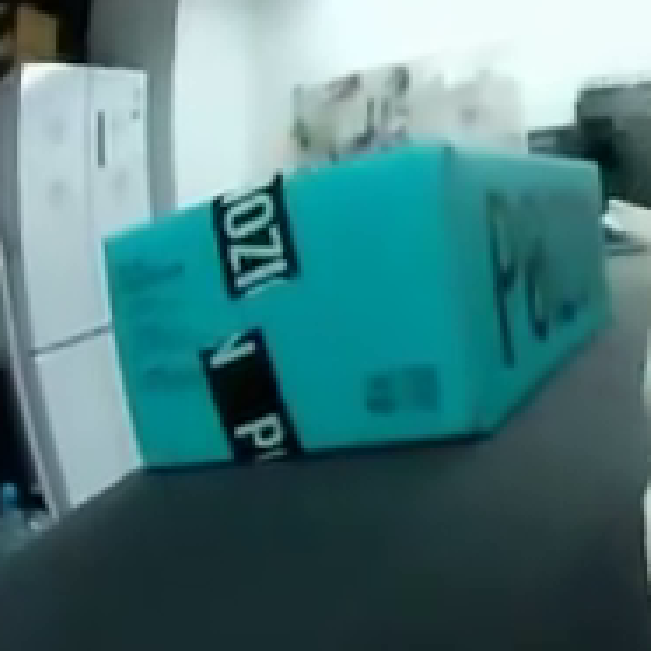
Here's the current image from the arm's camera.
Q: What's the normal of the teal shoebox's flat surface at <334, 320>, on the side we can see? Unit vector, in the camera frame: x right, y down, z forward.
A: x=-0.51, y=0.21, z=-0.83
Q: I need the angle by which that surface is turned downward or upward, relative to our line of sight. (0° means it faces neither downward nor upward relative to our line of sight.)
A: down by 14°
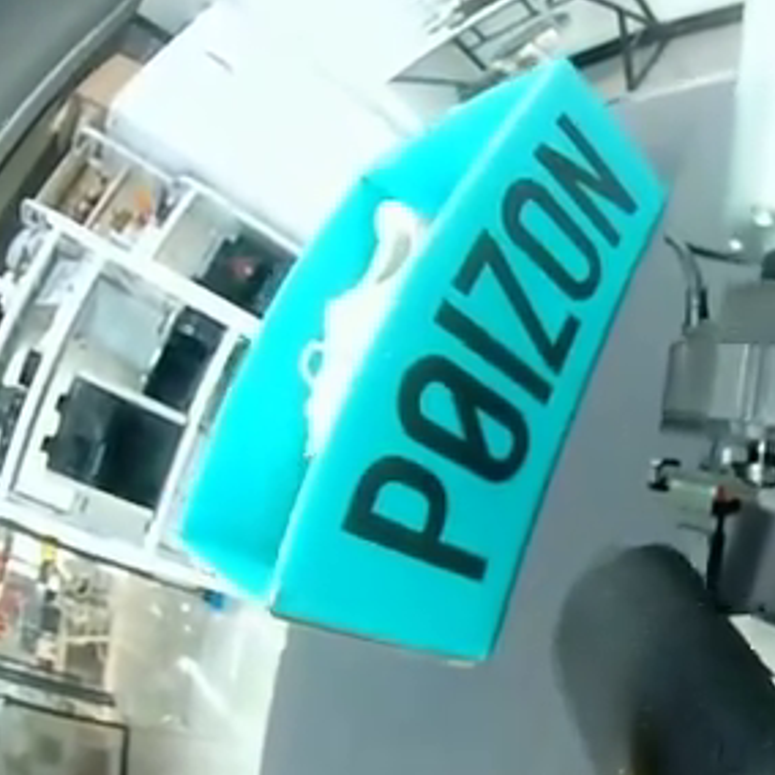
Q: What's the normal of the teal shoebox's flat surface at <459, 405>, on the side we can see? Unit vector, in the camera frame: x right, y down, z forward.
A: x=0.48, y=-0.04, z=-0.88
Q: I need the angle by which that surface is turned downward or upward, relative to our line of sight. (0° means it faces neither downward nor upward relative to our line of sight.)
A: 0°
